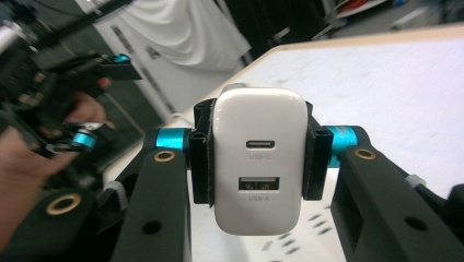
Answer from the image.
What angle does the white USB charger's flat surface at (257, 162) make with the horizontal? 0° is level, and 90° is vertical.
73 degrees
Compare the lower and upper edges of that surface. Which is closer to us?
upper
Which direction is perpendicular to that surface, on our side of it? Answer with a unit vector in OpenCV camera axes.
x=-0.02, y=0.21, z=-0.98
